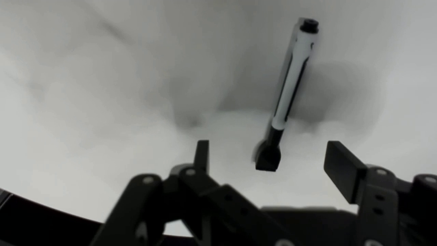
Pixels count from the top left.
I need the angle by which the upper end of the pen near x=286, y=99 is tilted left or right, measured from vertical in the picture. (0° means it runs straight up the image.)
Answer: 18 degrees right.
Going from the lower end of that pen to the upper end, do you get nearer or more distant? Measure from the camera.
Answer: Nearer.
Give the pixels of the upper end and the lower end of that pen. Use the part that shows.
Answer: x=312, y=19 and x=262, y=171
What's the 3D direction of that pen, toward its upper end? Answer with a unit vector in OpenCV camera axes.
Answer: [0.11, -0.77, -0.62]
